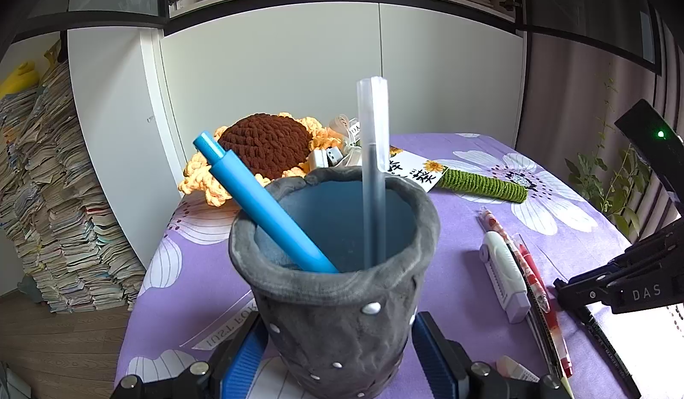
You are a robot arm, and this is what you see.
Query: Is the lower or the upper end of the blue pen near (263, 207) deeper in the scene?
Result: The lower end.
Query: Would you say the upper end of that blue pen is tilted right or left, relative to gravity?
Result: Left.
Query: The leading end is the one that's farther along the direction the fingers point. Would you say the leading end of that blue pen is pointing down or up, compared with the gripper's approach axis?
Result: Down.
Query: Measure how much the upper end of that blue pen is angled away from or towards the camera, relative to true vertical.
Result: Away from the camera by 12°.
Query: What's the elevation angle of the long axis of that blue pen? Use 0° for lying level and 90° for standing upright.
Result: 61°.
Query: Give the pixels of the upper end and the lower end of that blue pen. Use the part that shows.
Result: (199, 135) and (330, 278)
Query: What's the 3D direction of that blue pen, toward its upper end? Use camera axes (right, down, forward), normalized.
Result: (-0.53, -0.73, -0.42)
